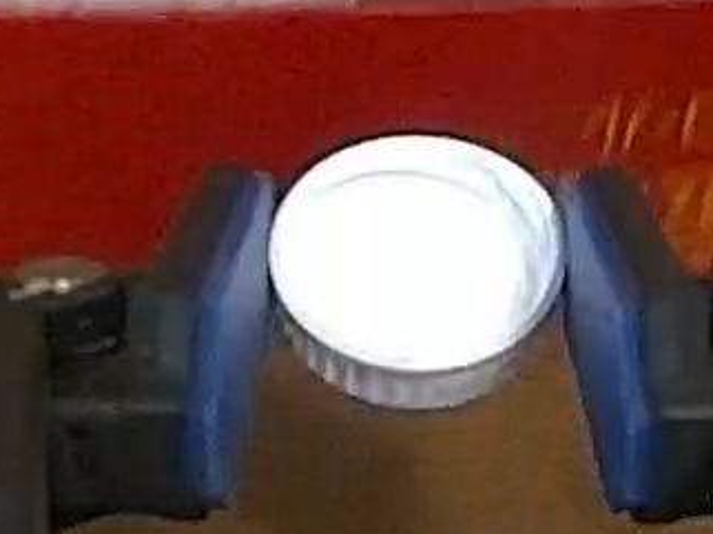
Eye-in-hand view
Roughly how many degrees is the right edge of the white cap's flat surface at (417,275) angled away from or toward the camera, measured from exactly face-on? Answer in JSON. {"direction": "away", "degrees": 2}
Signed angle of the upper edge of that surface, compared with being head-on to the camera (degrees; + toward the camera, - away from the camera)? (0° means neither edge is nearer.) -33
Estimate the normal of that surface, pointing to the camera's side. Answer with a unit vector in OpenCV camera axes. [0.00, -0.54, -0.84]
